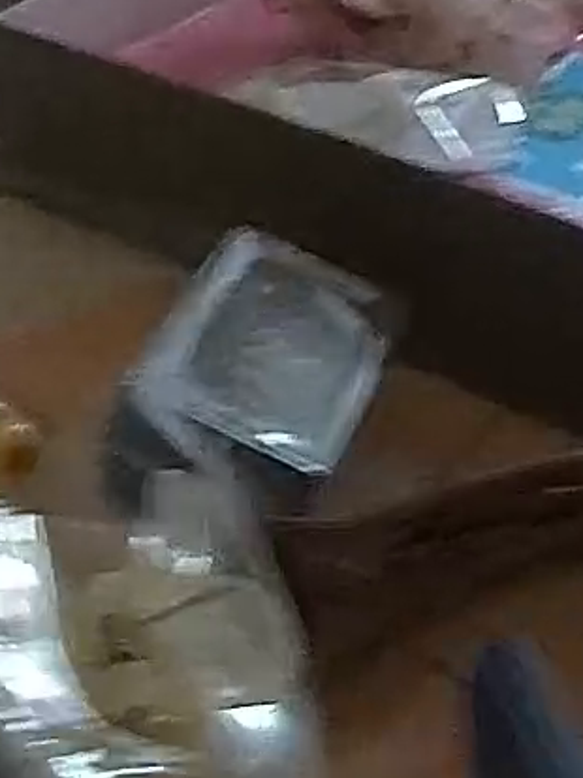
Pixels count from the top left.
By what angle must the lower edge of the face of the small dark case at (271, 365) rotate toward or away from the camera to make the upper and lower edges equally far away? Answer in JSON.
{"turn": "away", "degrees": 46}
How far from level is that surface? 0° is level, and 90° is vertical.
10°
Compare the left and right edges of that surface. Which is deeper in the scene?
right
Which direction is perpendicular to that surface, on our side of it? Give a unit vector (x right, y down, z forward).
x=0.21, y=-0.69, z=-0.69
